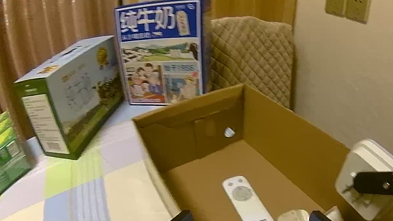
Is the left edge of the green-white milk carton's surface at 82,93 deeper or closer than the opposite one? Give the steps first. Normal (right, down, forward): x=0.97, y=0.05, z=-0.23
Result: Closer.
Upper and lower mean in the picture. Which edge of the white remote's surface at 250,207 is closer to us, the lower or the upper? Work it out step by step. Normal (right, down, forward): x=-0.10, y=-0.86, z=-0.51
Result: The lower edge.
